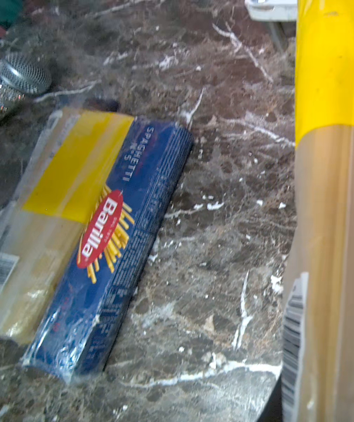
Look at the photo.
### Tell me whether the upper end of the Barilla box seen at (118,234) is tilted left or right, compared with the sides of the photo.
Right

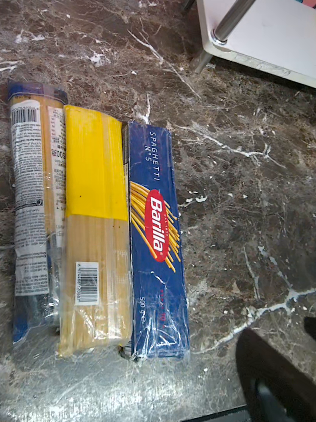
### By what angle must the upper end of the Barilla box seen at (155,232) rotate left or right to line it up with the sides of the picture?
Turn it 3° right

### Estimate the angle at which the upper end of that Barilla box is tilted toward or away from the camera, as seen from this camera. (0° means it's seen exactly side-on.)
15° away

